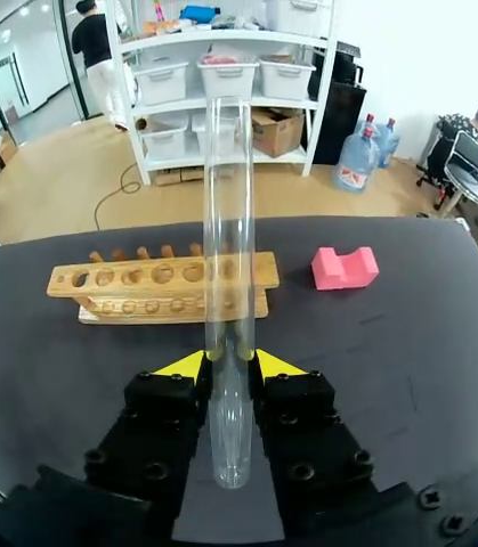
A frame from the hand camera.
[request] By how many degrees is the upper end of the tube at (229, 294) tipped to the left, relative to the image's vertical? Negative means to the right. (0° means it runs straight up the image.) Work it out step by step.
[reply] Ends: upper (231, 97); lower (230, 488)
Result: 0
